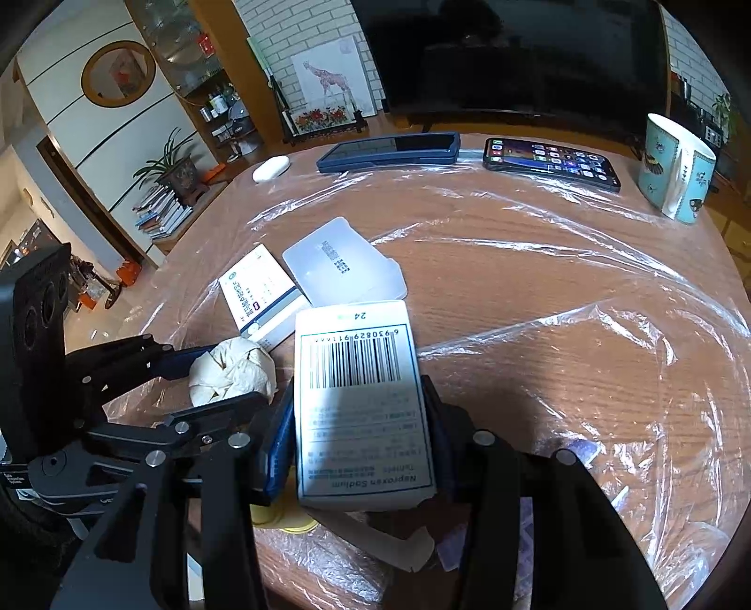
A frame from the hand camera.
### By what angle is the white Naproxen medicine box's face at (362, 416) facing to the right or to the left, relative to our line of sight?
left by 6°

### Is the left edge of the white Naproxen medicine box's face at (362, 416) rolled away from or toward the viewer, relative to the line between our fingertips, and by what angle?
away by 6°

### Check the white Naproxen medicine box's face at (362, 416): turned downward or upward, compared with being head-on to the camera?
up

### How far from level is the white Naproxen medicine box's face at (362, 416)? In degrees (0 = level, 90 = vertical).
11°

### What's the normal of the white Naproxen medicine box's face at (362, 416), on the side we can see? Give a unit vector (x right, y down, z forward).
[-0.07, -0.58, -0.81]

